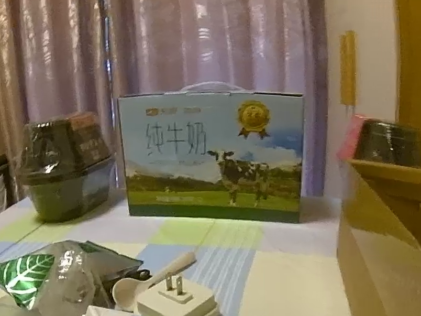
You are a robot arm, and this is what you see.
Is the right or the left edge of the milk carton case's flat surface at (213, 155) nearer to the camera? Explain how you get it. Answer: Normal (right, down, forward): x=-0.15, y=0.17, z=-0.97
Result: the right edge
